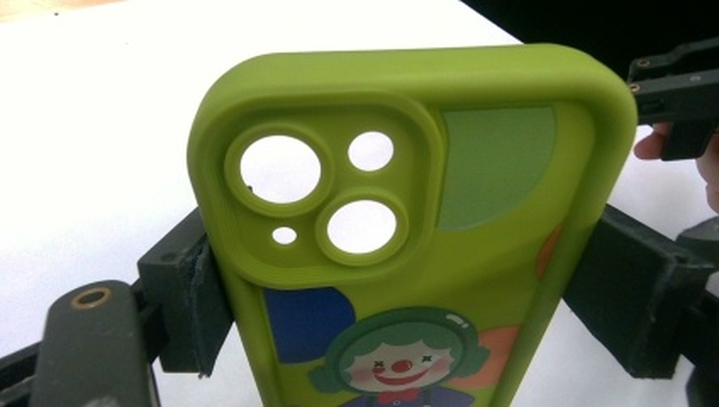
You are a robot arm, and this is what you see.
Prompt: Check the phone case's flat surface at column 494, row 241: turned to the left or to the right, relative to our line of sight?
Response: right

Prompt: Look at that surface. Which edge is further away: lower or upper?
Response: lower

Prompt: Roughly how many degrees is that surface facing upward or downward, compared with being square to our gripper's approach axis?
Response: down by 14 degrees

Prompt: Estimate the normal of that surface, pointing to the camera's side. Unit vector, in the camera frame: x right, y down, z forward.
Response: (0.10, 0.54, -0.84)

